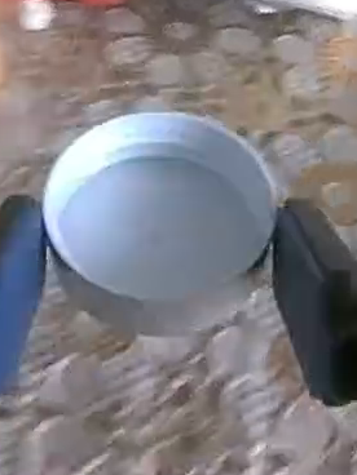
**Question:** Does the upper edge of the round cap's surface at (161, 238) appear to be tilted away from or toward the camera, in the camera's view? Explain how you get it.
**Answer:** Normal (right, down, forward): x=0.01, y=-0.56, z=-0.83
Result: away from the camera

